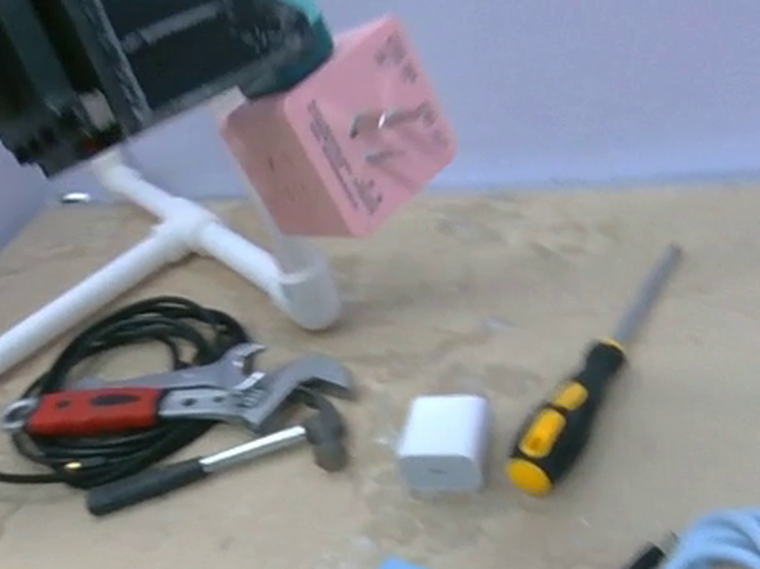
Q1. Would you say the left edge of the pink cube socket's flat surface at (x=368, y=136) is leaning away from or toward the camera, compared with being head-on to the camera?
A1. Toward.

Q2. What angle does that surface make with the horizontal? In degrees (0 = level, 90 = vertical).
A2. 77°.

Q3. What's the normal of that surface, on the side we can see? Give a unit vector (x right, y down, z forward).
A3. x=0.58, y=0.09, z=-0.81

